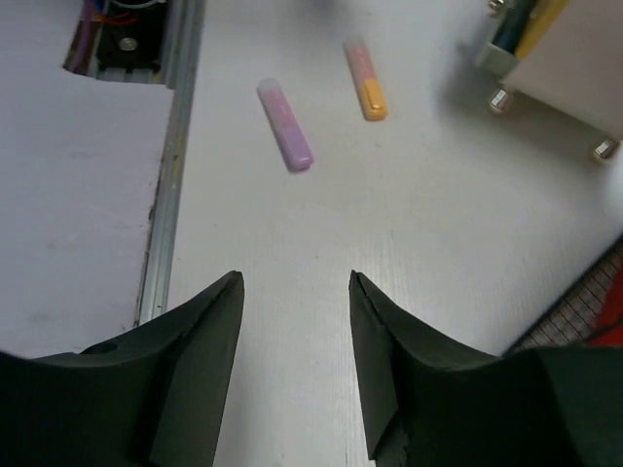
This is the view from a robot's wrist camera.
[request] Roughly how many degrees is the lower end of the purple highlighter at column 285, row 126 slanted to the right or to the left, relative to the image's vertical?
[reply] to the right by 23°
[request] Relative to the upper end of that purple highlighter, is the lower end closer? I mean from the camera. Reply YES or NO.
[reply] YES
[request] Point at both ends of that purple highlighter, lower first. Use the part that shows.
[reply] column 304, row 170 and column 264, row 79
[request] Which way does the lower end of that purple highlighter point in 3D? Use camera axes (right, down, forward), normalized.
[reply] [0.35, 0.86, -0.37]
